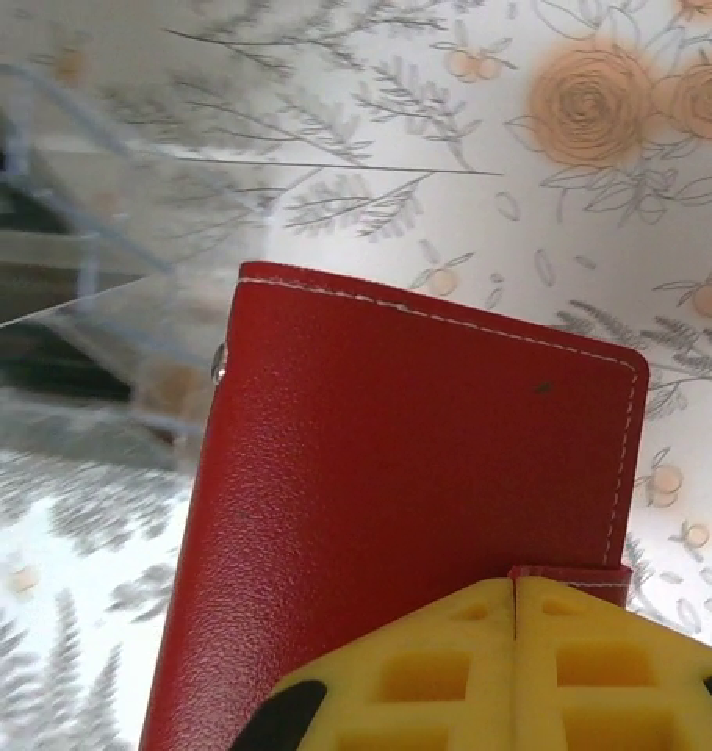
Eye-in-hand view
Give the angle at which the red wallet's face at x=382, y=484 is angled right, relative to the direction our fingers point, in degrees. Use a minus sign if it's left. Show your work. Normal (right, down, forward): x=-0.09, y=0.02, z=-1.00
Fingers: x=0.21, y=-0.42, z=0.88
Result: 9
